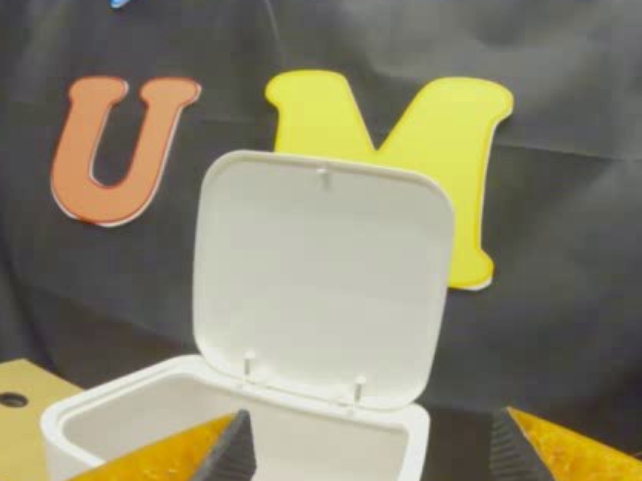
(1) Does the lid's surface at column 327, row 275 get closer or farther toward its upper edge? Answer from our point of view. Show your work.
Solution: Normal (right, down, forward): [-0.32, 0.20, -0.93]
Result: closer
